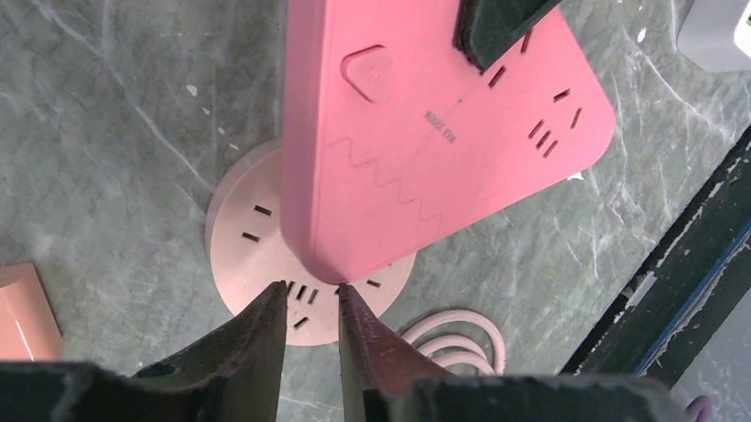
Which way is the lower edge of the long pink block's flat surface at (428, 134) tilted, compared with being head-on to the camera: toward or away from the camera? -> Away from the camera
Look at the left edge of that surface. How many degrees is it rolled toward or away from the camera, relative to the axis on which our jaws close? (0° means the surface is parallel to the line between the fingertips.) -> 24 deg toward the camera
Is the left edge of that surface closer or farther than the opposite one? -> Closer
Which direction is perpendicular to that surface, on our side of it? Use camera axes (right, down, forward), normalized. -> [0.49, 0.35, -0.80]
